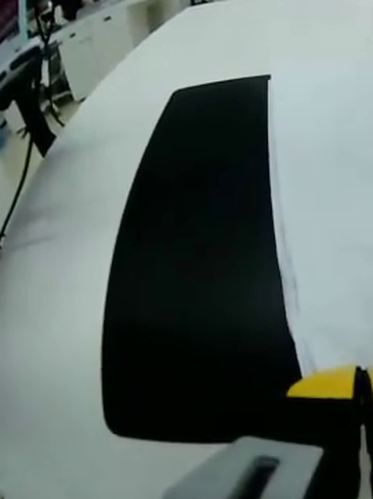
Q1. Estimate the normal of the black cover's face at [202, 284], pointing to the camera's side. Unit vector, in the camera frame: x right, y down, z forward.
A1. (-0.36, -0.53, -0.77)

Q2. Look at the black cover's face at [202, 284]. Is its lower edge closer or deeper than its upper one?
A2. Closer

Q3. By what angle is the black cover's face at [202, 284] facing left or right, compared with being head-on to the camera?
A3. 22 degrees left

